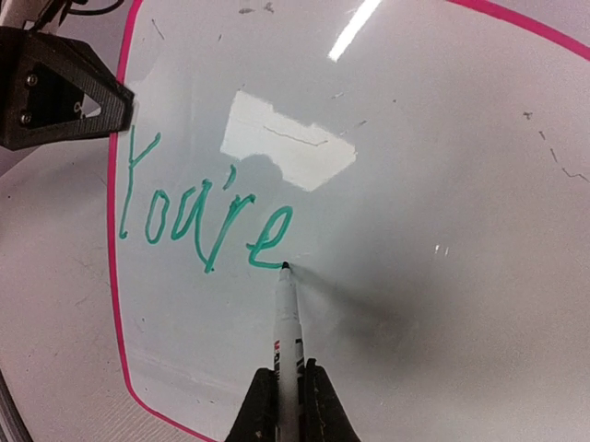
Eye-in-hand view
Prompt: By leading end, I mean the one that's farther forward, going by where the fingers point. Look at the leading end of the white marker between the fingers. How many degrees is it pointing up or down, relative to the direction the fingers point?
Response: Down by 6°

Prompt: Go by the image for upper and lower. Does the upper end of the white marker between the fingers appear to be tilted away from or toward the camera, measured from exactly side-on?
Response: Away

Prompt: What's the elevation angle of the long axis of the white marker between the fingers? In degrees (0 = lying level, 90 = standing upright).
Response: 34°

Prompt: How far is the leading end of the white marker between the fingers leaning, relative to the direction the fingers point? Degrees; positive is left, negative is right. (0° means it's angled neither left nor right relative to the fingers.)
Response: 1

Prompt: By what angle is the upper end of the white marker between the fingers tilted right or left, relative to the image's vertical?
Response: Left by 1°

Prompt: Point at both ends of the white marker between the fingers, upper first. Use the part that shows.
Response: (286, 266) and (290, 441)

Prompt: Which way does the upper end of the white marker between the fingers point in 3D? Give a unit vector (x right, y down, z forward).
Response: (-0.04, -0.34, 0.94)

